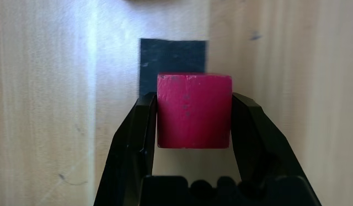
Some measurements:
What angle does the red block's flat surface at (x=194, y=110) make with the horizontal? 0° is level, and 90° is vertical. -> 3°
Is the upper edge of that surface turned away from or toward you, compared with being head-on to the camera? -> toward
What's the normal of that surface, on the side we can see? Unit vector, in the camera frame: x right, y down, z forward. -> [0.05, 0.16, -0.99]
